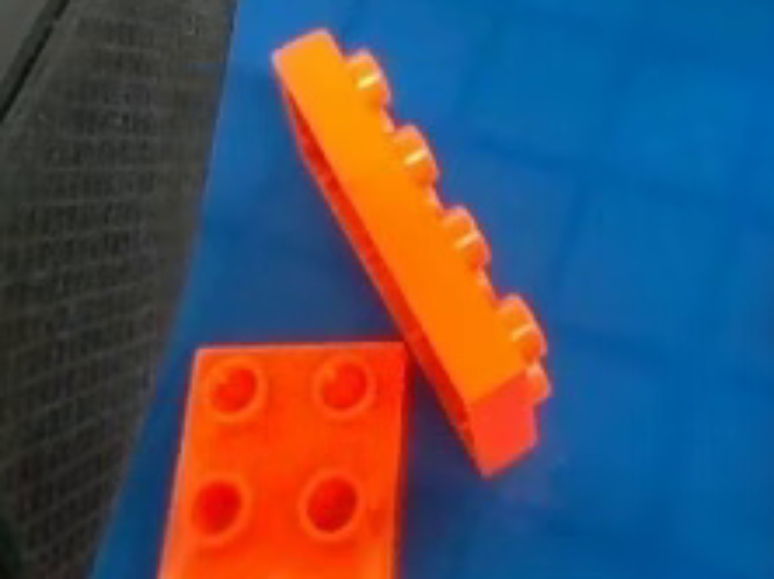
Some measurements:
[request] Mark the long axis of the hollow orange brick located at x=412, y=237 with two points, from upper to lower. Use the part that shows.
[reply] x=299, y=38 and x=532, y=448
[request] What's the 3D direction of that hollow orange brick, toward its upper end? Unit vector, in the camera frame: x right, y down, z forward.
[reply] (-0.42, -0.74, 0.53)
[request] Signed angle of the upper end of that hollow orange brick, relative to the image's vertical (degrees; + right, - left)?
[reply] -30
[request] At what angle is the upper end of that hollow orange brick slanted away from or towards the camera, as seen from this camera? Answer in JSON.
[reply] {"direction": "away", "degrees": 34}
